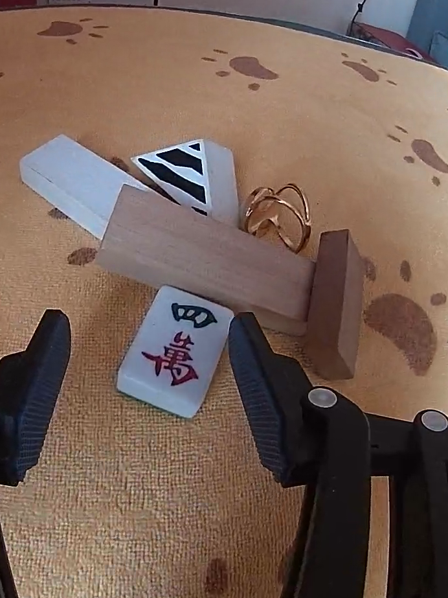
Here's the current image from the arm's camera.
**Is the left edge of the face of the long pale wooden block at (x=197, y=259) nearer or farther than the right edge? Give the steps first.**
Normal (right, down, forward): x=0.41, y=-0.27, z=-0.87
Result: nearer

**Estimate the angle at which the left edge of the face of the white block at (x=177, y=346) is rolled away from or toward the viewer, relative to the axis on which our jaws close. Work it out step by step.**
Normal (right, down, forward): x=0.24, y=-0.50, z=-0.83
Line between the fingertips: x=0.98, y=-0.02, z=0.20
Result: toward the viewer by 4°

